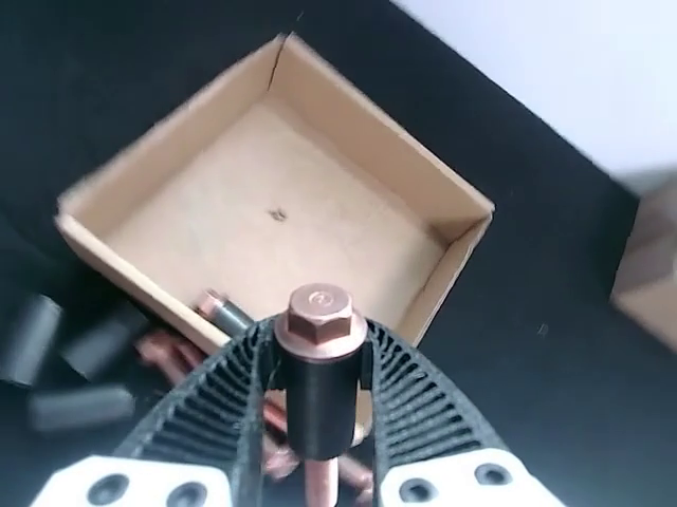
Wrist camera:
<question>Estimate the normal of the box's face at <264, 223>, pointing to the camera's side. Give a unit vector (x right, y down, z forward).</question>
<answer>[0.33, -0.37, -0.87]</answer>
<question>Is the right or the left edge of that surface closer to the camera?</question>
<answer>The left edge</answer>
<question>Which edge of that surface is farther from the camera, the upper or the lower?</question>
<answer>The upper edge</answer>
